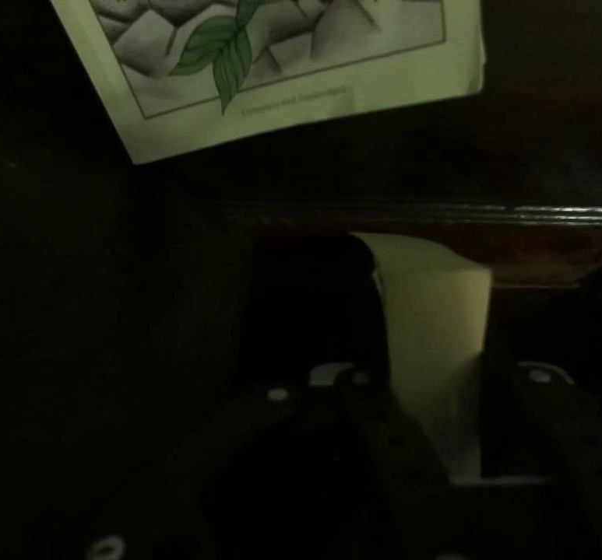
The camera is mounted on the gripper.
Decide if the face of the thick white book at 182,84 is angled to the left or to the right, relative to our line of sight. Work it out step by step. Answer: Normal (right, down, forward): (-0.20, 0.54, -0.82)
Result: to the left
